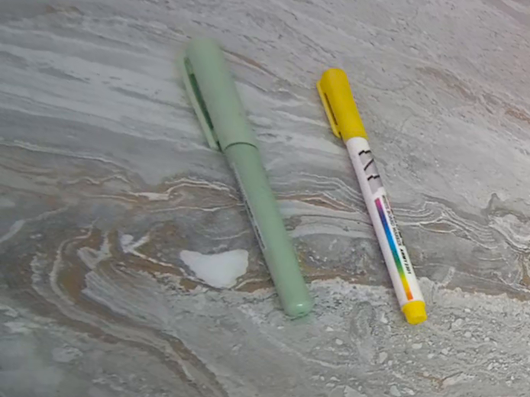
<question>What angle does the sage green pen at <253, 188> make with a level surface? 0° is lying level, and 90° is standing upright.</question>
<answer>0 deg</answer>
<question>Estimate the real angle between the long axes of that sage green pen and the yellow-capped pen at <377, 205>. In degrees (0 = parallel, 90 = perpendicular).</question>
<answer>4 deg</answer>
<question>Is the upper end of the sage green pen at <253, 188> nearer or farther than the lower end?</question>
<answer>farther</answer>
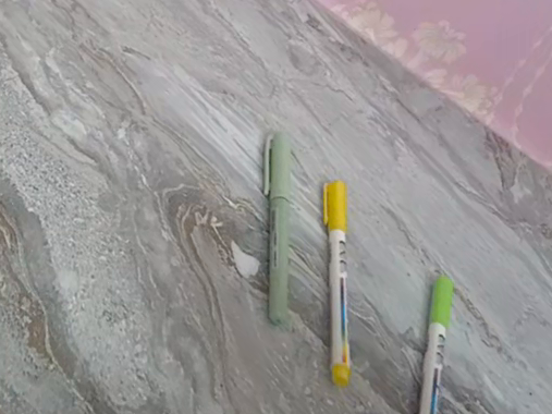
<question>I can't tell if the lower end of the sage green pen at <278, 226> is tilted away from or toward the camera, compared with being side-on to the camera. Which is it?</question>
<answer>toward</answer>
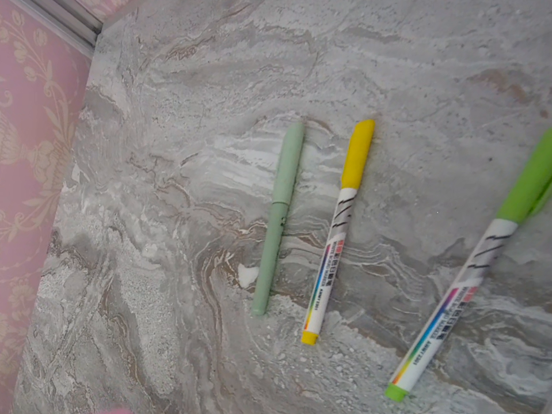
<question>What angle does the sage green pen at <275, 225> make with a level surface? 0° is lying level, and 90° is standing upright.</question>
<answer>2 deg</answer>
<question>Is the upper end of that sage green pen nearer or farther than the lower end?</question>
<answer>farther</answer>
